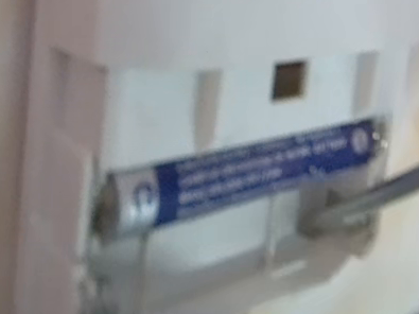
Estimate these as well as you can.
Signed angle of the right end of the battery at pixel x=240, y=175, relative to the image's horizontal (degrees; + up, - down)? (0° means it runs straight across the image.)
15
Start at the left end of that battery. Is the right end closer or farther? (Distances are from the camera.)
Farther.
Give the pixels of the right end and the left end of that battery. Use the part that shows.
x=388, y=135 and x=91, y=214
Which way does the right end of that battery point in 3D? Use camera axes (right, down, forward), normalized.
(0.77, -0.16, 0.62)
